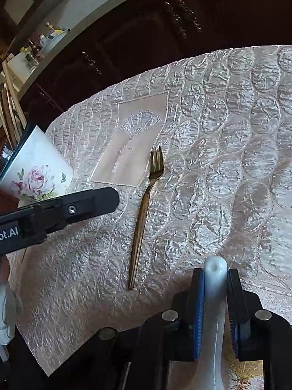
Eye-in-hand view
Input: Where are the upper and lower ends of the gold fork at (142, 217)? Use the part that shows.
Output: (162, 146) and (128, 290)
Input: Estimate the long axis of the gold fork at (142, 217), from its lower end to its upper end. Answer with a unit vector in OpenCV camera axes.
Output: x=0.23, y=-0.86, z=0.46
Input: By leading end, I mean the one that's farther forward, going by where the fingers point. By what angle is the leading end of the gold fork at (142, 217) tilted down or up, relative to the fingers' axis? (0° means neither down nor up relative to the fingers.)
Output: Up by 52°
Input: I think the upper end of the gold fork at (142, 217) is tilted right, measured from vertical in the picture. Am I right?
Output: Yes
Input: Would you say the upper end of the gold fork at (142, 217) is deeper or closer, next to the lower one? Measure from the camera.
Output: Deeper
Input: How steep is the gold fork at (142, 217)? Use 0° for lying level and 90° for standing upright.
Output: 1°
